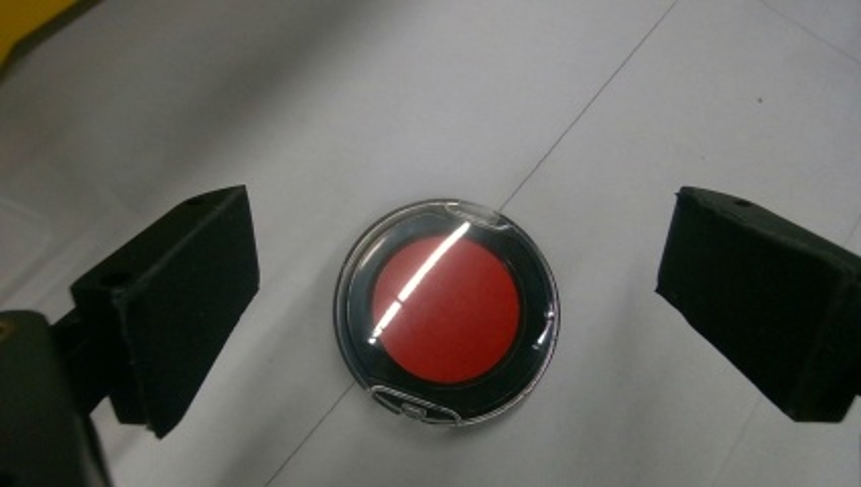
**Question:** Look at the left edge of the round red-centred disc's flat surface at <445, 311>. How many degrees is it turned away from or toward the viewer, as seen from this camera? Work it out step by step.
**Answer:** Normal (right, down, forward): (0.05, -0.27, -0.96)
Result: Toward the viewer by 5°.

